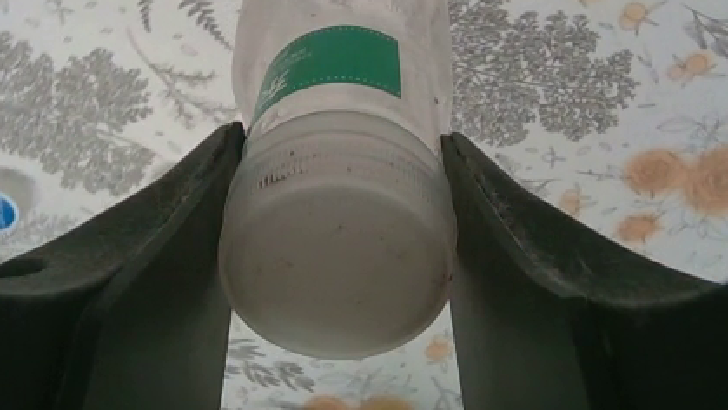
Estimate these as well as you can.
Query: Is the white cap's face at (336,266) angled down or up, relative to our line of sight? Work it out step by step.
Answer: Normal (right, down, forward): [0.00, 0.57, -0.82]
Result: down
